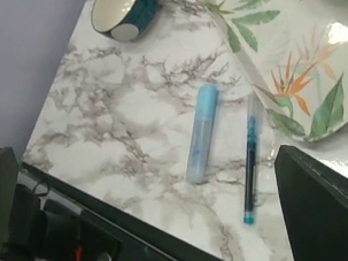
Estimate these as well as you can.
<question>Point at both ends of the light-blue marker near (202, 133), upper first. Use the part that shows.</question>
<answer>(209, 84) and (194, 183)</answer>
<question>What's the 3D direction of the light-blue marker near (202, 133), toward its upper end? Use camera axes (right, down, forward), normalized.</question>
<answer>(0.17, -0.96, 0.23)</answer>
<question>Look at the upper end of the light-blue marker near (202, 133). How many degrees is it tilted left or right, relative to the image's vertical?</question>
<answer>9° right</answer>
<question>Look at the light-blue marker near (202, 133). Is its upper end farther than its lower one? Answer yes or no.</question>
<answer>Yes</answer>
